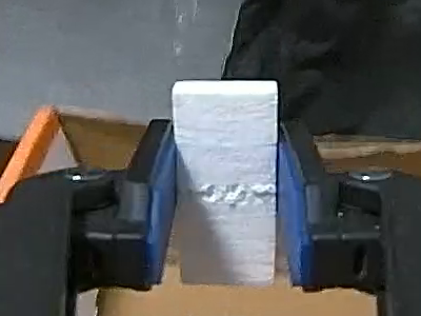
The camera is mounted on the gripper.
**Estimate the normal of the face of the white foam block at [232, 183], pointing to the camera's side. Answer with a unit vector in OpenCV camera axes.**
[-0.10, 0.04, -0.99]

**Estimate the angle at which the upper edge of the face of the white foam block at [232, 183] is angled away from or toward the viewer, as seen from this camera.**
4° toward

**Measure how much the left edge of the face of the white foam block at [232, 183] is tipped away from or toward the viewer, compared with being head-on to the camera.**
4° away

